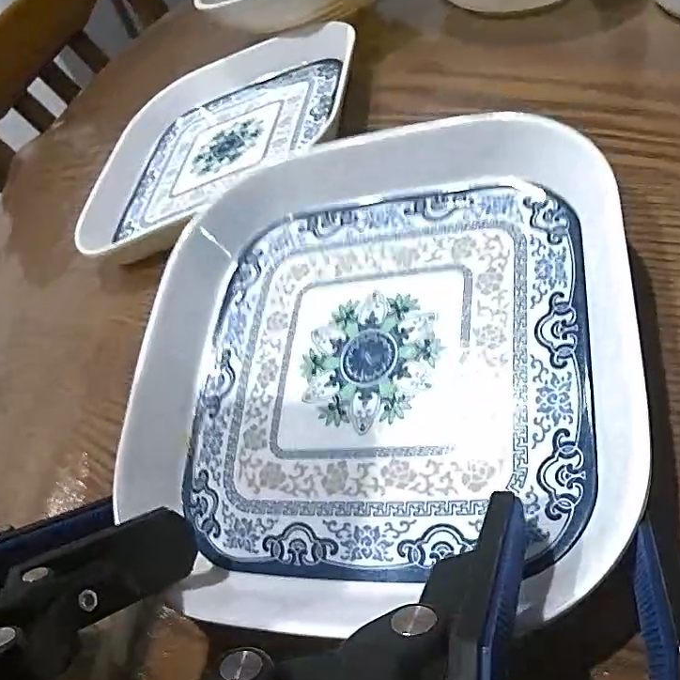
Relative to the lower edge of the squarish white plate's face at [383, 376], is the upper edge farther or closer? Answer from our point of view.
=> Farther
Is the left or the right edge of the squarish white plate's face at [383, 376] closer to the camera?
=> Right
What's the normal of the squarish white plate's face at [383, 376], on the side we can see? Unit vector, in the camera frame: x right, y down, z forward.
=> [-0.43, -0.48, -0.77]
